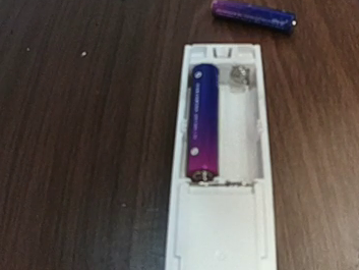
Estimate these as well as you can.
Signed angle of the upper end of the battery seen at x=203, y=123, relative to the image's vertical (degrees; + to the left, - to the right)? -2
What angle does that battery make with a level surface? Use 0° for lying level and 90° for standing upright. 3°
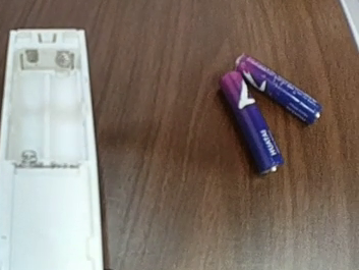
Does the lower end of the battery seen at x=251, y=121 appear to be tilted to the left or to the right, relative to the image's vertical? Right
